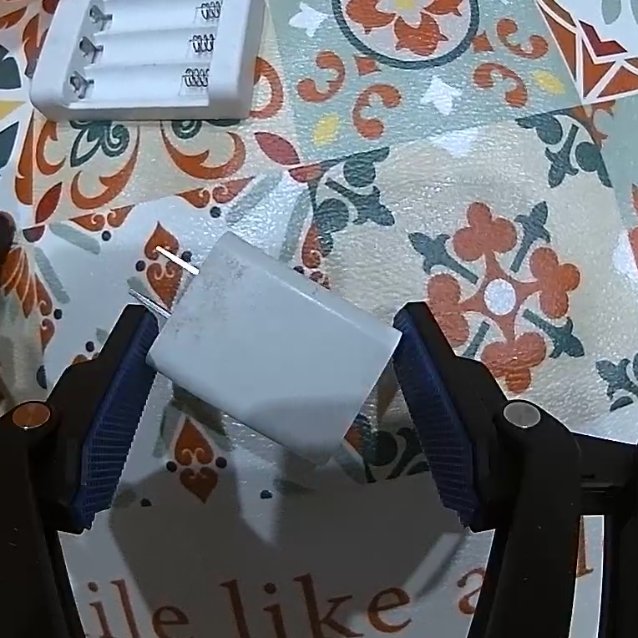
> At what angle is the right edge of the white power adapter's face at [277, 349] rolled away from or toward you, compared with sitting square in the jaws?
toward by 5 degrees
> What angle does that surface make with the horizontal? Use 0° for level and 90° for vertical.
5 degrees
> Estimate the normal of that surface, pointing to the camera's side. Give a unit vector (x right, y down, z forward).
[0.01, -0.02, -1.00]
